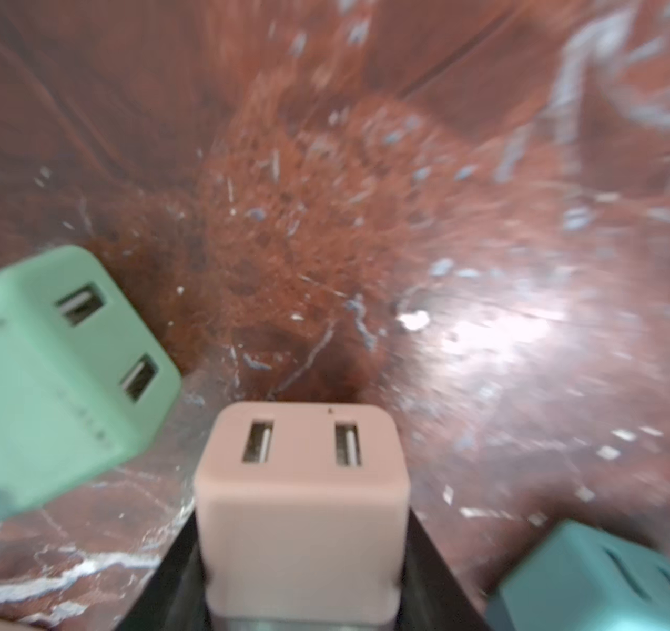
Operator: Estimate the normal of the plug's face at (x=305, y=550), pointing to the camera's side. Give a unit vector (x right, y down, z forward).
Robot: x=0.04, y=0.29, z=-0.96
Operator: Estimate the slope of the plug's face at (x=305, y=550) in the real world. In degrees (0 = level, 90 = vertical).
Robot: 8 degrees
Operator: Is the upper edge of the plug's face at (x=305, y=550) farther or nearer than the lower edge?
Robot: nearer
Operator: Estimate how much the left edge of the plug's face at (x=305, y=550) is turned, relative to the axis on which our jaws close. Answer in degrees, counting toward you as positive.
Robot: -2
